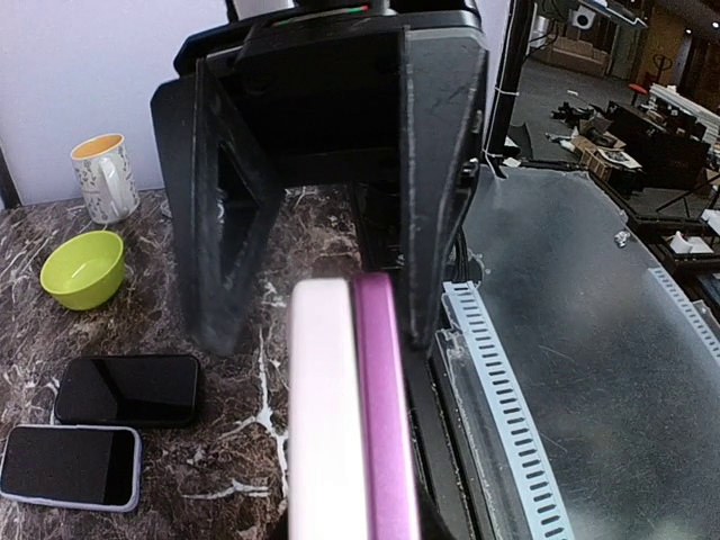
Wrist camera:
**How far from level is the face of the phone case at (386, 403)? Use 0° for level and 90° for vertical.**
7 degrees

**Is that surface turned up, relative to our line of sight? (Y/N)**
Y

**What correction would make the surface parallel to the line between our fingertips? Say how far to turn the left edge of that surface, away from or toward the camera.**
turn it 1 degree away from the camera

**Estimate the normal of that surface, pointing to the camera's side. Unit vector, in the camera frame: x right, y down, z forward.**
(0.01, -0.67, -0.74)

